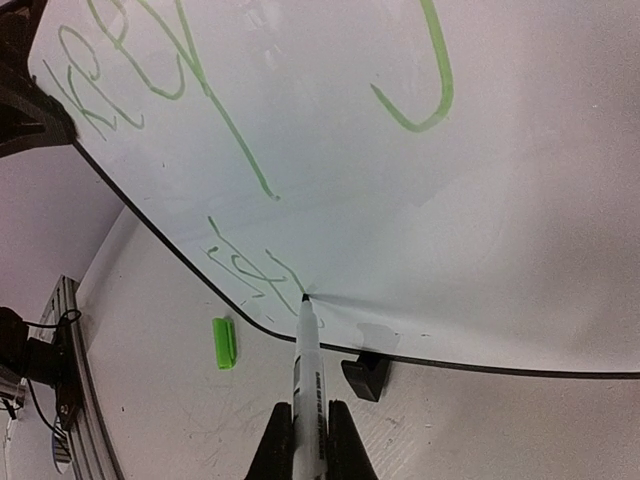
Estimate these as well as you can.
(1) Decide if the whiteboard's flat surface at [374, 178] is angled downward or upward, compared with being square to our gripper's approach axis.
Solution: Down.
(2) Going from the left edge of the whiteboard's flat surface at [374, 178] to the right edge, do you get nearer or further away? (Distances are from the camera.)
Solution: Nearer.
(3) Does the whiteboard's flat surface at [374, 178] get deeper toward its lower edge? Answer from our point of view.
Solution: Yep.
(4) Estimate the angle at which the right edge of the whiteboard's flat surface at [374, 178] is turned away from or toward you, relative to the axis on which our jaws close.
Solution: 24 degrees toward.
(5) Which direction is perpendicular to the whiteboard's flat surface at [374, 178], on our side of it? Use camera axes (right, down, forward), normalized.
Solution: x=-0.38, y=0.75, z=-0.54
